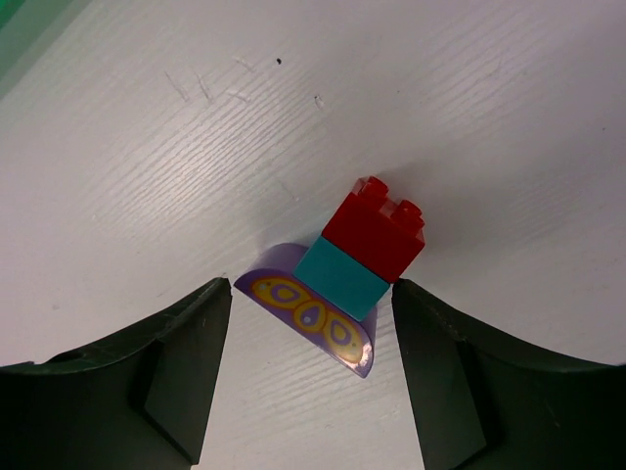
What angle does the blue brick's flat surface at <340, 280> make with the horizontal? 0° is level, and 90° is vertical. 0 degrees.
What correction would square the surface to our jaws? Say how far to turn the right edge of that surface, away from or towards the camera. Turn it away from the camera by 11 degrees.
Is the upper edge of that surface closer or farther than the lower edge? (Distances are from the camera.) Closer.
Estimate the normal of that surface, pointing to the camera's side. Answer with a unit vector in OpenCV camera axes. (-0.19, 0.28, -0.94)
